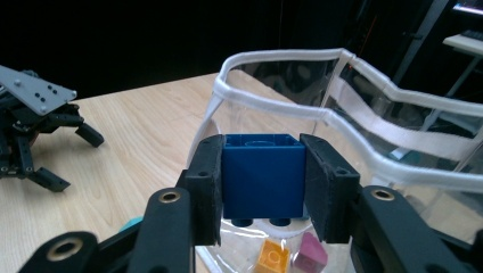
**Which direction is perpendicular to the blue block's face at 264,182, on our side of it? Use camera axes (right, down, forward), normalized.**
[0.00, 0.15, -0.99]

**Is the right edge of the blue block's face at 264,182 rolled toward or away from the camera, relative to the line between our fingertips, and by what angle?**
0 deg

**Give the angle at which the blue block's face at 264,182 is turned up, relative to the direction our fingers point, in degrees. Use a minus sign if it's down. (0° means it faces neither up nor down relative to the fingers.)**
9

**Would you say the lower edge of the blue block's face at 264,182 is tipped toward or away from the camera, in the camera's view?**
Away from the camera

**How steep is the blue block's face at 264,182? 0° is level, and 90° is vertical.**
62 deg

